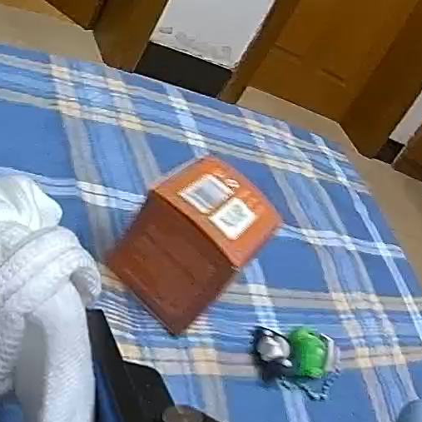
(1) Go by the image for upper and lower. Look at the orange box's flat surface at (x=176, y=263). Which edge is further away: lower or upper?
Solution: The lower edge
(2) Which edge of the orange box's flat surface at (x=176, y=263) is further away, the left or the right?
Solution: The left edge
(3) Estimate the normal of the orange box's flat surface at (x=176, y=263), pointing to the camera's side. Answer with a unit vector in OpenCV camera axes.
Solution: [-0.45, 0.36, -0.82]
